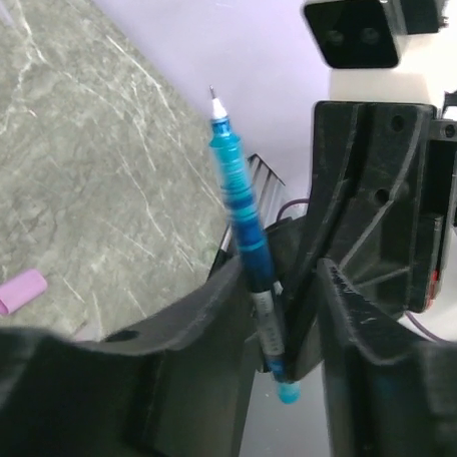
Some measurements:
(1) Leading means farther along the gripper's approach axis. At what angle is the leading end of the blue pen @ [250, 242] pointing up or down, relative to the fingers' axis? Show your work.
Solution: Ends: upper [214, 86]; lower [288, 403]
Axis, lower to upper (right, down, forward): [-0.22, -0.83, -0.51]
Fingers: [0.12, -0.79, 0.61]
Result: up by 71°
